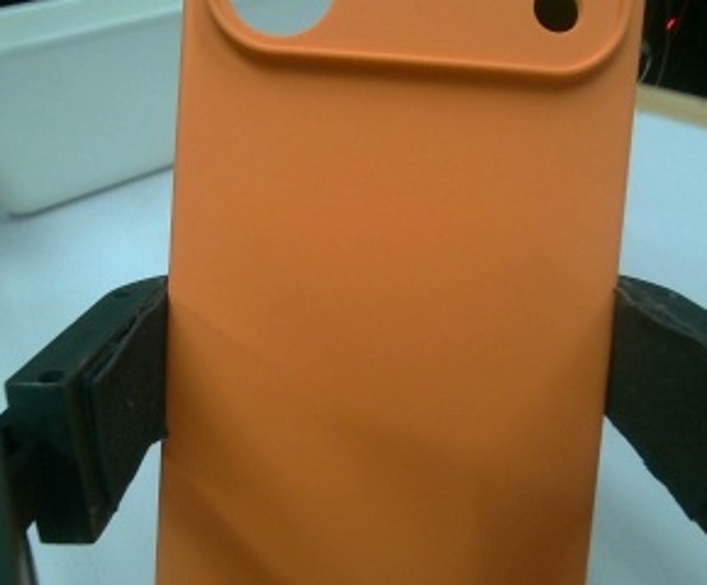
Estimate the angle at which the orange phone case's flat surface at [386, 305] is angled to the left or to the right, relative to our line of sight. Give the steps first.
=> Normal (right, down, forward): (0.00, 0.10, -1.00)
Result: right by 3°
